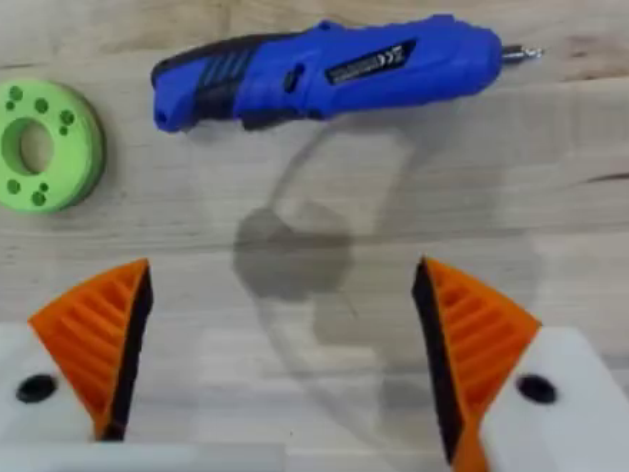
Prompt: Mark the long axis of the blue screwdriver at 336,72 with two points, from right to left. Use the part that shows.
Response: 542,45 and 150,97

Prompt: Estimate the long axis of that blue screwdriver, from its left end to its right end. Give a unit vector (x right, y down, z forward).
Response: [0.99, -0.06, -0.15]

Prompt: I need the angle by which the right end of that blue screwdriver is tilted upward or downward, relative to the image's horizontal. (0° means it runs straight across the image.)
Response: 7 degrees up

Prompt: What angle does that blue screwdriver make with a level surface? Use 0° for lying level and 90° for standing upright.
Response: 4 degrees

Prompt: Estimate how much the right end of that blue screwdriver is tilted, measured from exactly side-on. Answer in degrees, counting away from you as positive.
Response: -6

